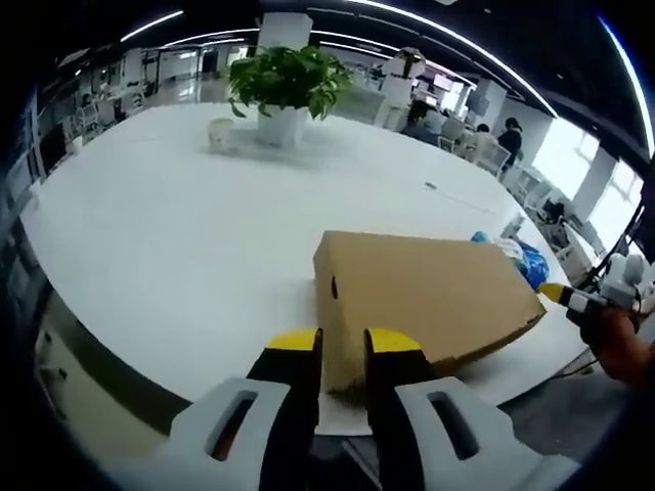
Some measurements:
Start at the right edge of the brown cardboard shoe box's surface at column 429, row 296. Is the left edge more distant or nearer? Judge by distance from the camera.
nearer
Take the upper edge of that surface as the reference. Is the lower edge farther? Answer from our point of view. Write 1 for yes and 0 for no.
0
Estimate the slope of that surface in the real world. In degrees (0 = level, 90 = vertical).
1°
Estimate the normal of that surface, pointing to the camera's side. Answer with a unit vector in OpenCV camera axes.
[0.17, -0.70, -0.70]
